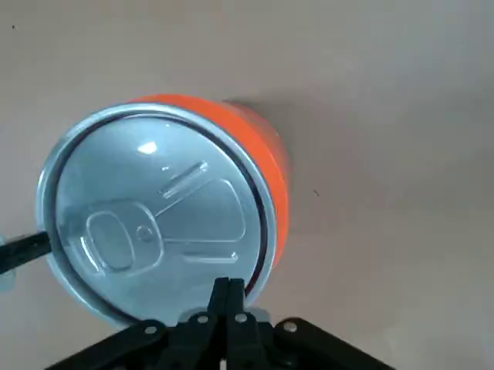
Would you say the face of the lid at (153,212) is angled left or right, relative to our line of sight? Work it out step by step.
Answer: Normal (right, down, forward): [-0.13, 0.22, -0.97]
Result: left
